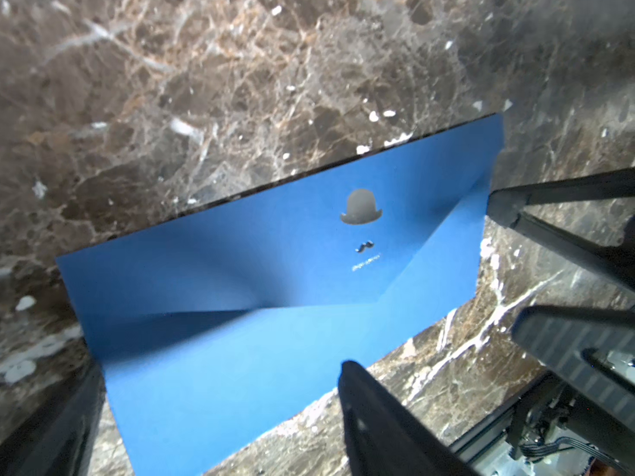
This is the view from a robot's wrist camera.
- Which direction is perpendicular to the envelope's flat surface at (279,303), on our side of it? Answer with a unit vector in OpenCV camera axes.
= x=0.67, y=0.33, z=-0.67
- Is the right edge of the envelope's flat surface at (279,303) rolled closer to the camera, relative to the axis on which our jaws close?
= no
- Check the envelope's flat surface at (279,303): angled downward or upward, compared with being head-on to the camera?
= downward
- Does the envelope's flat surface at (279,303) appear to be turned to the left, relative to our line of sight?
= no
